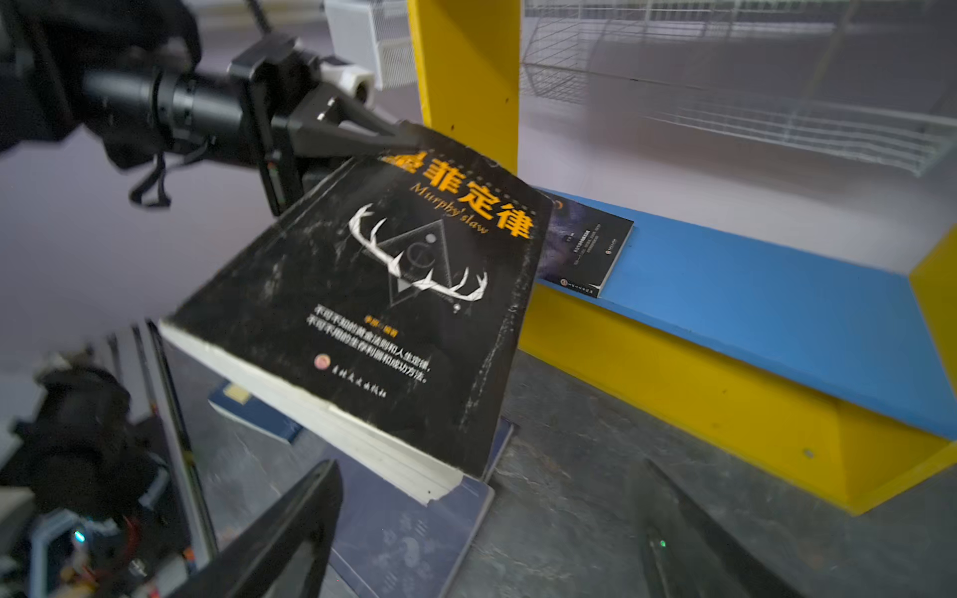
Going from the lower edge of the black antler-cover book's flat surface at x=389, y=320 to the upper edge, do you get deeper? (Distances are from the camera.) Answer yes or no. yes
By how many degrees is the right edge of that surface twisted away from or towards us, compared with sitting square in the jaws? 19° away
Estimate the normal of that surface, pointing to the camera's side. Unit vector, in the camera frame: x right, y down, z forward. x=0.31, y=-0.52, z=-0.80
